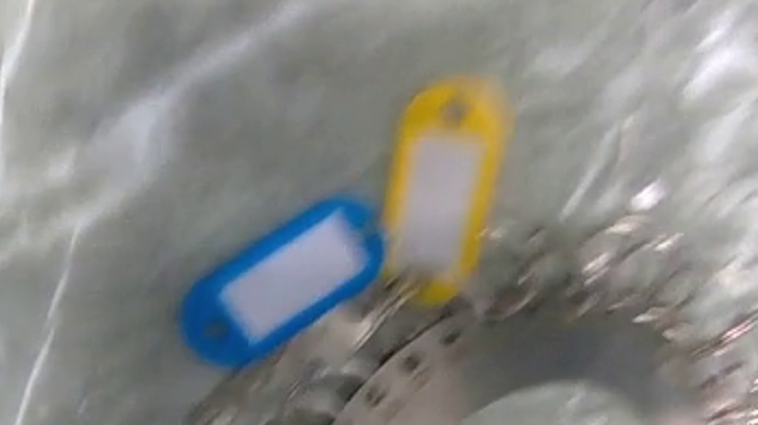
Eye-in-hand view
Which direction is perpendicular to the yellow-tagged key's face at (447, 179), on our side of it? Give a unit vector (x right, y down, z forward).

[0.32, 0.19, -0.93]

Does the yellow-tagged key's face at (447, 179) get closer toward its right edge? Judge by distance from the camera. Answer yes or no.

No

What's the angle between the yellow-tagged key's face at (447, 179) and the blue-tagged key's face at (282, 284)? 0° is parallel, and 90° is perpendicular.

2 degrees

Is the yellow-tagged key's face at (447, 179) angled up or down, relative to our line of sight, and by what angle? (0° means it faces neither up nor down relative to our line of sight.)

10 degrees down

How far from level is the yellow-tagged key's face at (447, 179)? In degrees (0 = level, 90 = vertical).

1 degree

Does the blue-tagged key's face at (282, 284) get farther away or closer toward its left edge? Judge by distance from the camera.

Closer

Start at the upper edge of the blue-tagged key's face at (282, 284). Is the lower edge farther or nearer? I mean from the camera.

Farther

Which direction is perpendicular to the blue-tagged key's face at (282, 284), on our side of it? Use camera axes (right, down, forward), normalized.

[0.35, 0.20, -0.91]

